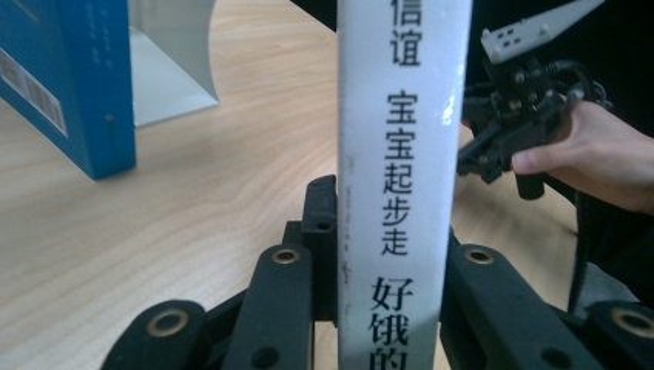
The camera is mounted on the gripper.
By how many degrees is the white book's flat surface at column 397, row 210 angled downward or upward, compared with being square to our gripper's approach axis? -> 2 degrees upward
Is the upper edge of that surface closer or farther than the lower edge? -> closer
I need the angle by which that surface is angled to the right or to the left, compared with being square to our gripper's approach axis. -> 3 degrees to the left
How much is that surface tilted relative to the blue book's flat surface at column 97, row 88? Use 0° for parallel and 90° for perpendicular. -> 65 degrees
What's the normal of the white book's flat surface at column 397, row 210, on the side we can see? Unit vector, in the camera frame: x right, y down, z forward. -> x=-0.05, y=0.27, z=-0.96
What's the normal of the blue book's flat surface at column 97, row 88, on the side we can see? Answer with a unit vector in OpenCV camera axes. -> x=0.68, y=0.67, z=-0.29
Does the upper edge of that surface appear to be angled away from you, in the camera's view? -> no
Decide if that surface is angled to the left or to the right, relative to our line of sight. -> to the right
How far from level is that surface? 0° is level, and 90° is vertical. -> 90 degrees
